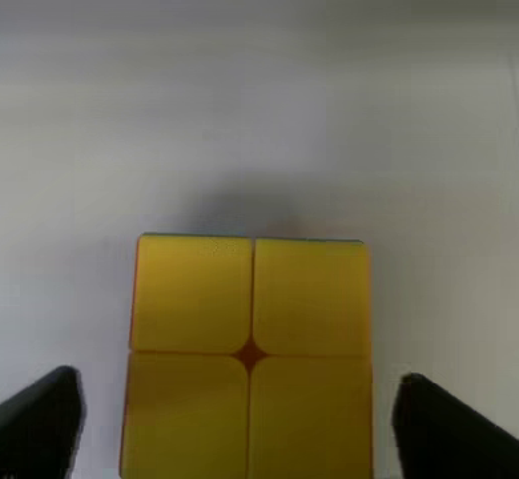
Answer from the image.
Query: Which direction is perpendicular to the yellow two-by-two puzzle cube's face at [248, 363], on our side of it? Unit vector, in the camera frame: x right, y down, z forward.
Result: x=0.09, y=-0.24, z=-0.97
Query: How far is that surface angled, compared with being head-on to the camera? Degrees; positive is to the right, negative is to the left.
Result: 4
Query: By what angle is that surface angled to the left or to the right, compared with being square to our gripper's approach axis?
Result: 3 deg right.
